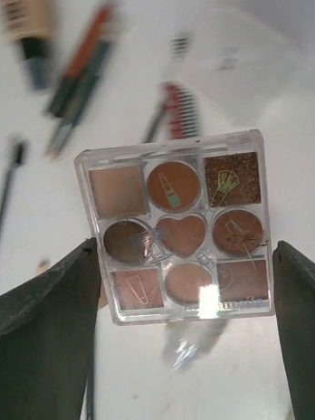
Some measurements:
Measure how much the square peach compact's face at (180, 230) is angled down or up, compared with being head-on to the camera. down by 22 deg
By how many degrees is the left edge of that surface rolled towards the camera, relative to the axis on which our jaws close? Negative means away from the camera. -3
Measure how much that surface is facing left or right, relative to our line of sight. left by 5 deg
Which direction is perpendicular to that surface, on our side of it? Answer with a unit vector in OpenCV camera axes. (-0.14, 0.33, -0.93)
